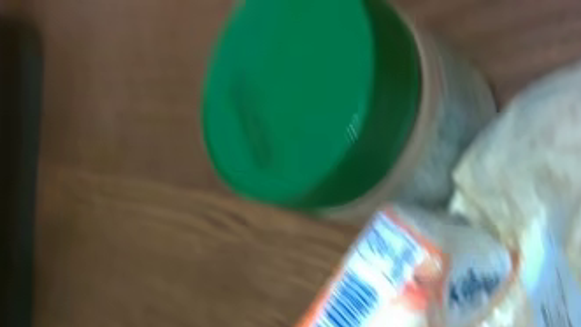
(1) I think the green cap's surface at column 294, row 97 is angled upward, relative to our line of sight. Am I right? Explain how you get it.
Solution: Normal (right, down, forward): x=-0.65, y=-0.17, z=-0.74
Result: Yes.
